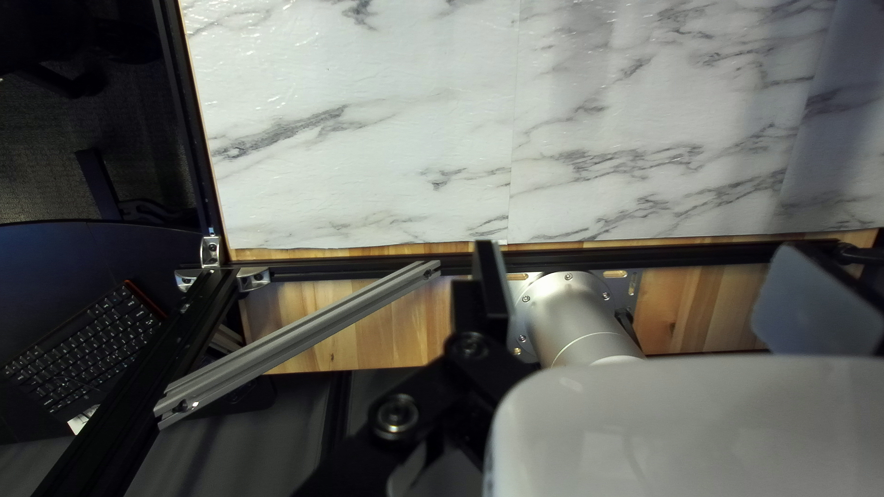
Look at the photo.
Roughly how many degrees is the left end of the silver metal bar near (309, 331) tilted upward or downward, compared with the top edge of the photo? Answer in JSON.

{"direction": "down", "degrees": 28}

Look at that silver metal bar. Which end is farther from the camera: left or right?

right

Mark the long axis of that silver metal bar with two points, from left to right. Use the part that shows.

(152, 413) and (439, 262)

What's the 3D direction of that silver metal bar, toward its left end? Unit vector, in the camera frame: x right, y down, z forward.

[-0.67, 0.34, -0.66]

